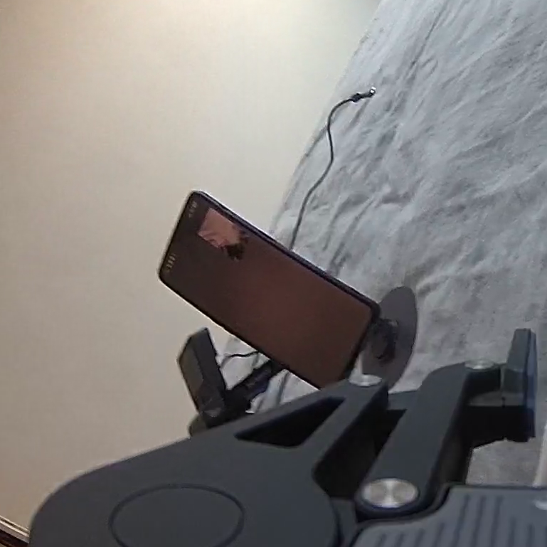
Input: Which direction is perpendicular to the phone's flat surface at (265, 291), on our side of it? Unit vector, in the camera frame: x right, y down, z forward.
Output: [-0.37, 0.14, -0.92]
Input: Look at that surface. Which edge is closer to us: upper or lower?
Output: The upper edge
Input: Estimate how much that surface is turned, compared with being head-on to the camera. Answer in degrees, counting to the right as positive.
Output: -23
